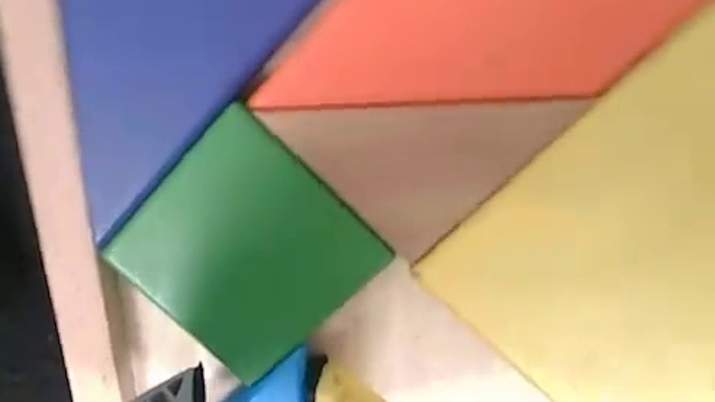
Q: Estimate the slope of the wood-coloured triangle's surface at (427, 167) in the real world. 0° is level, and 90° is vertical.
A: 2 degrees
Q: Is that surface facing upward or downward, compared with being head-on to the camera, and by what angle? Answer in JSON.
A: {"direction": "down", "degrees": 14}
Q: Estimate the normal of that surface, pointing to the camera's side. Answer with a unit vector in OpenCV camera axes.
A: (0.03, 0.28, -0.96)
